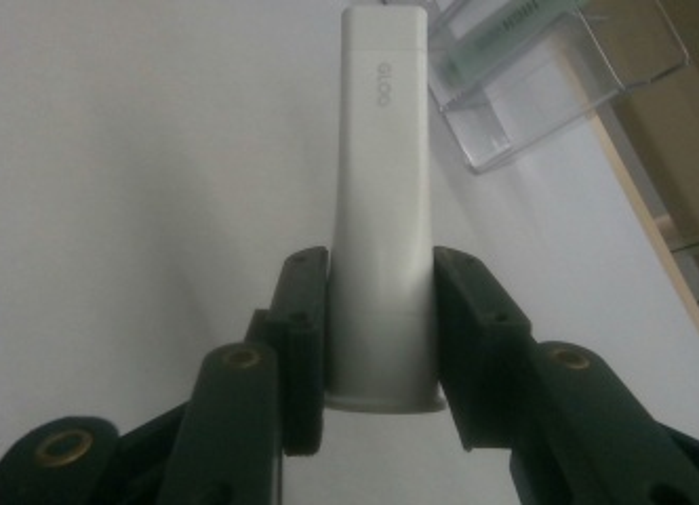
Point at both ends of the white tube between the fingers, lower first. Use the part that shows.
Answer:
(377, 411) and (388, 5)
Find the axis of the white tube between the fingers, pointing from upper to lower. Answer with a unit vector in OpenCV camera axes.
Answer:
[-0.04, 0.98, -0.21]
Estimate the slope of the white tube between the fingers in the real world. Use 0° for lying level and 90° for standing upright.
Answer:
11 degrees
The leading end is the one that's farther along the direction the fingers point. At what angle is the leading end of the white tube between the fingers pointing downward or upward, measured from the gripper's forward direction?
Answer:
60 degrees upward
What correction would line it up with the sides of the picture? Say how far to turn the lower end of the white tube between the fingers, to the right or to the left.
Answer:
Turn it 2 degrees to the right
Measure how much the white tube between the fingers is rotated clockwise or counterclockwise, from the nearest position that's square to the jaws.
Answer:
3 degrees clockwise
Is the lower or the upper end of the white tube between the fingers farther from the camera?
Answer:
The upper end
